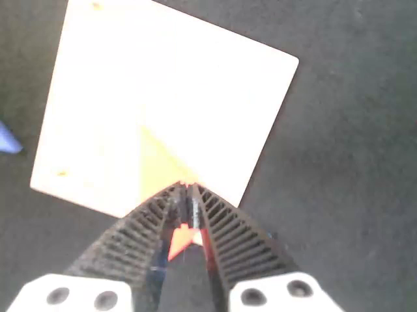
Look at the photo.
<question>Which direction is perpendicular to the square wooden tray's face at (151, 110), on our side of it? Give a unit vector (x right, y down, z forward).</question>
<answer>[0.04, 0.28, -0.96]</answer>
